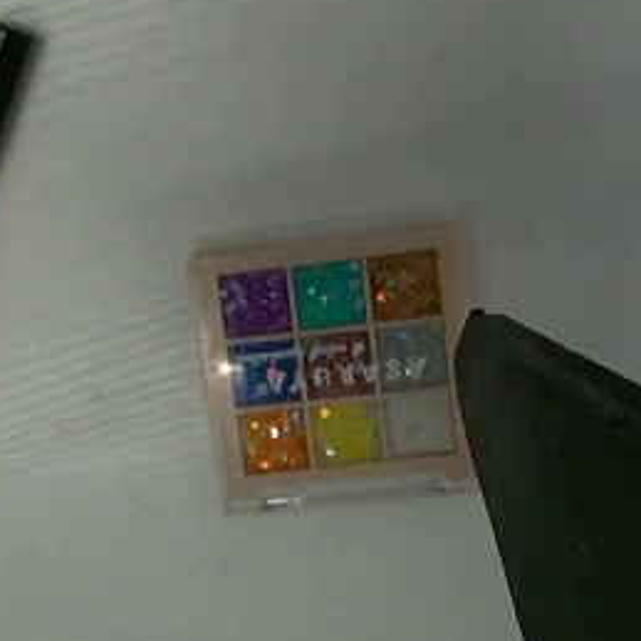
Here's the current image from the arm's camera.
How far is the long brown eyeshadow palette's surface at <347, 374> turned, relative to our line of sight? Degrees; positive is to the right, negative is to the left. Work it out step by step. Normal (right, down, forward): x=0.05, y=0.30, z=-0.95
Result: 5
